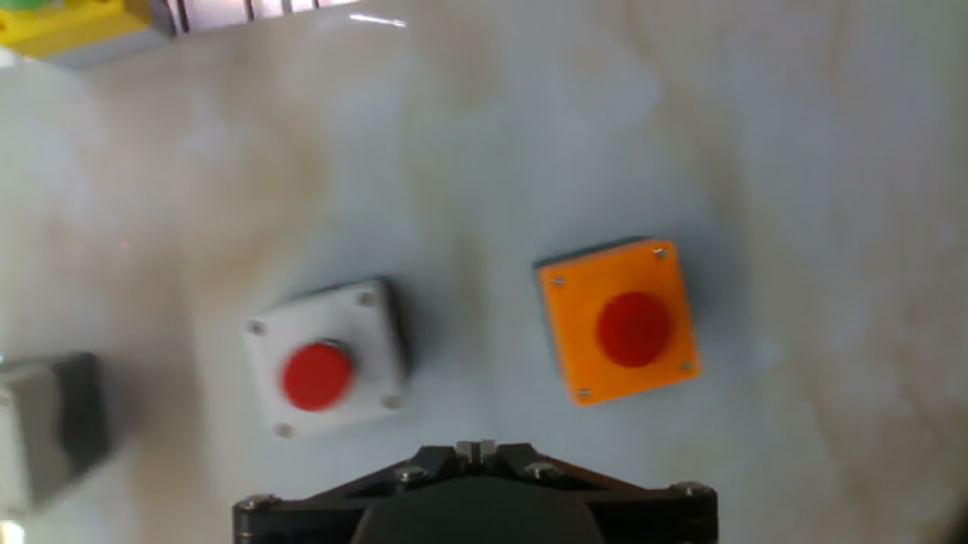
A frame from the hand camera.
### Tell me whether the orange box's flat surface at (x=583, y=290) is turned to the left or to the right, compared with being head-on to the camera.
To the right.

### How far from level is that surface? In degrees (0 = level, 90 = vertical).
2°.

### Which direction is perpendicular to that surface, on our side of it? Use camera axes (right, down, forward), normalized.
(0.08, 0.06, -0.99)

